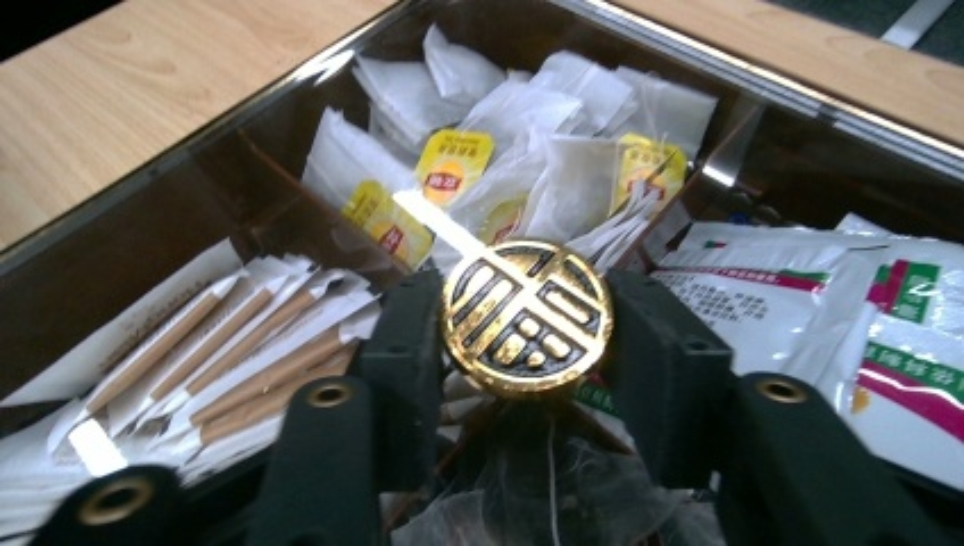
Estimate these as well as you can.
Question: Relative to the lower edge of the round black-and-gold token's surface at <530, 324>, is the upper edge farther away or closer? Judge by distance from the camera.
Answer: farther away

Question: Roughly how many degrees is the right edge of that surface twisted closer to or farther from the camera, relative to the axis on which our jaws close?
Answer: closer by 6°

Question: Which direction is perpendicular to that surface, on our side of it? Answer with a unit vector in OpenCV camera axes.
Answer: x=-0.09, y=-0.51, z=-0.85

